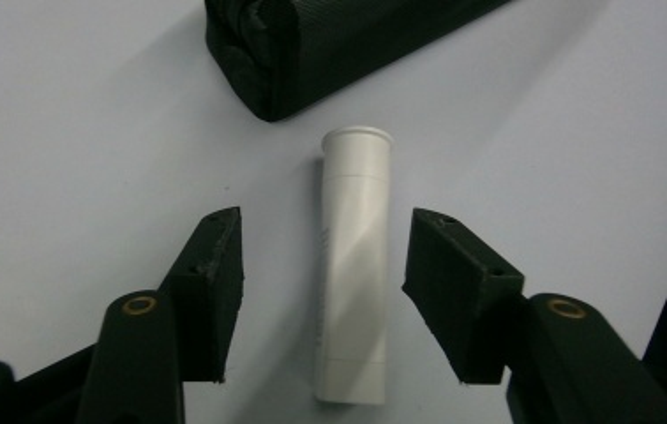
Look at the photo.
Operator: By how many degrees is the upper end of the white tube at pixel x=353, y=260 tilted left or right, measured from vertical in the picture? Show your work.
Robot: Ends: upper x=352, y=127; lower x=354, y=404
Result: 0 deg
